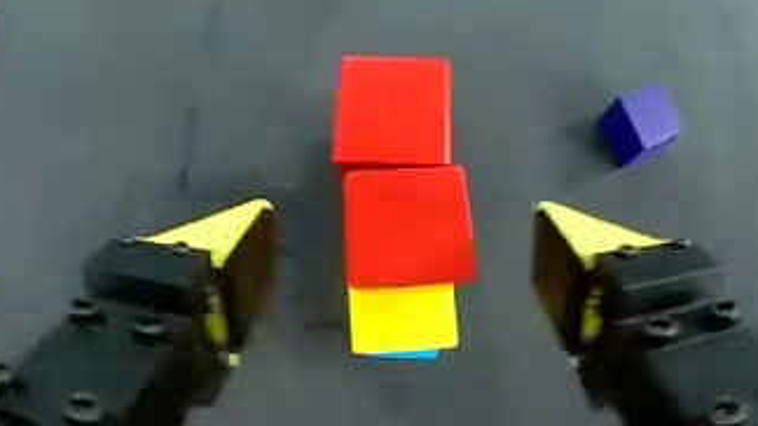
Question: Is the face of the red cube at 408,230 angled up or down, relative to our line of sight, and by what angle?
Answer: up by 9°

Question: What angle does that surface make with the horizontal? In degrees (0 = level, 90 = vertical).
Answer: 1°

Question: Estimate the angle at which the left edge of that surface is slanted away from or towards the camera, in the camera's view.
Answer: towards the camera by 3°

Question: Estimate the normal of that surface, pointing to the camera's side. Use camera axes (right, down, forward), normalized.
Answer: [0.00, -0.19, -0.98]

